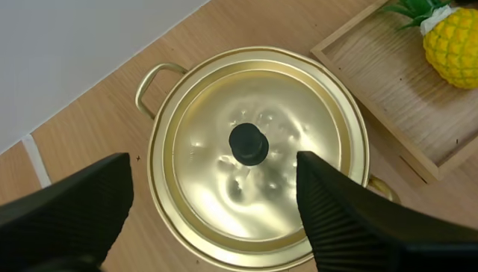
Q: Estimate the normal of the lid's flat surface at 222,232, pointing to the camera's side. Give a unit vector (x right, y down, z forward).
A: x=-0.23, y=-0.19, z=-0.95
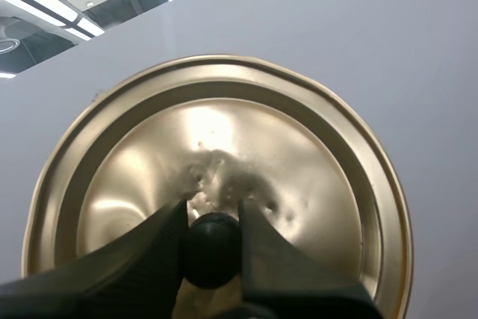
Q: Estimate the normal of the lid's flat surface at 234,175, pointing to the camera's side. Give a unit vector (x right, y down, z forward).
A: x=-0.04, y=-0.03, z=-1.00
